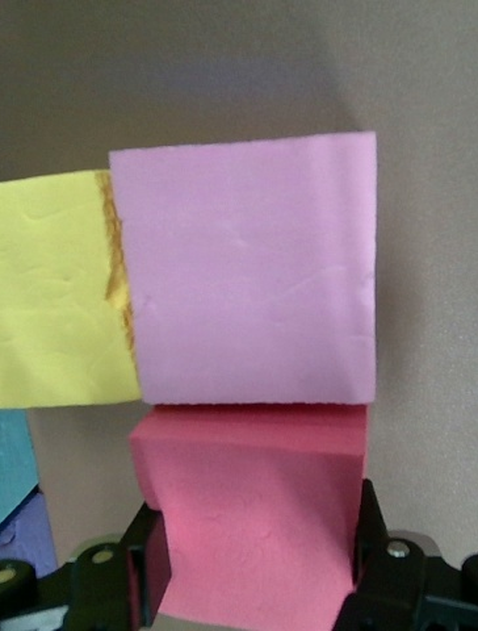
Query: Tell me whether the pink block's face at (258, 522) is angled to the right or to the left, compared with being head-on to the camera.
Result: to the left
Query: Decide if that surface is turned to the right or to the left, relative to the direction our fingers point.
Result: to the left
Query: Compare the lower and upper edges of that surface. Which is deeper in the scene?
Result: the lower edge
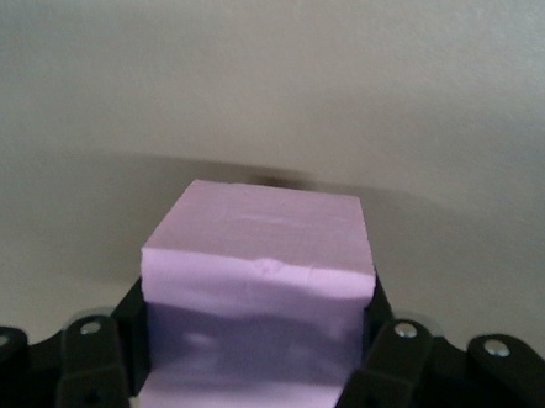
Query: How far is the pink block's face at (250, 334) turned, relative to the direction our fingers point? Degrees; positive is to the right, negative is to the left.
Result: -3
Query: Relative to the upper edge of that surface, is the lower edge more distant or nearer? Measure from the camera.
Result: more distant
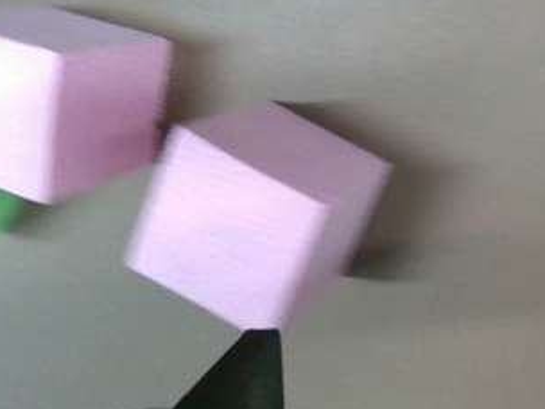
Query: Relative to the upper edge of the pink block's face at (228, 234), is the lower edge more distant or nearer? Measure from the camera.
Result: more distant
